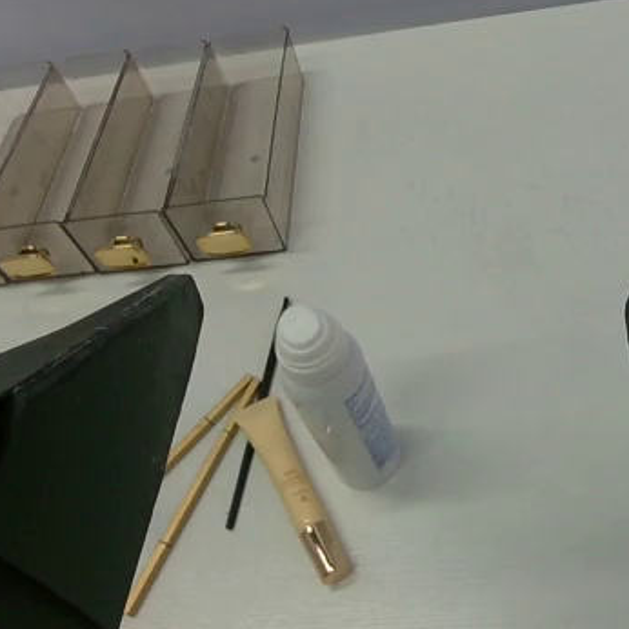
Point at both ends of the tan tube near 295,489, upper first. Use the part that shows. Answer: 252,404 and 340,580
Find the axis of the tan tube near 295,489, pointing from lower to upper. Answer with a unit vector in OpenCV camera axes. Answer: [-0.43, -0.66, 0.61]
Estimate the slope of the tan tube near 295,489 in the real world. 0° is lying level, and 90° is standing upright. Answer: 2°
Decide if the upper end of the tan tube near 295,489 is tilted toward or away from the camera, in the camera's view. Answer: Away
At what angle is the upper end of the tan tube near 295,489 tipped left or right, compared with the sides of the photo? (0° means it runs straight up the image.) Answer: Left by 27°
